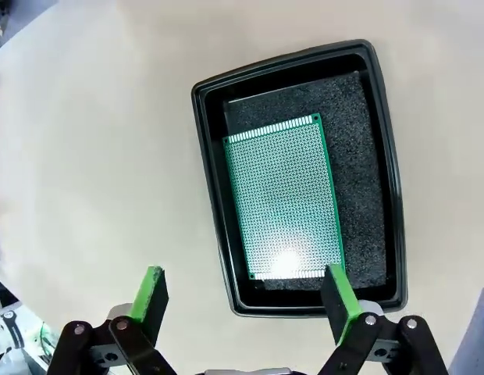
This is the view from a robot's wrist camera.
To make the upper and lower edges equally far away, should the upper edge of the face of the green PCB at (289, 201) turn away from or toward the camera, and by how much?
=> Turn it away from the camera by 8 degrees.
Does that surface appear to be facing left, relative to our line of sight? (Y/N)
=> Y
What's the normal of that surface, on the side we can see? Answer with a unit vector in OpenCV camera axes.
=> x=-0.38, y=0.09, z=-0.92
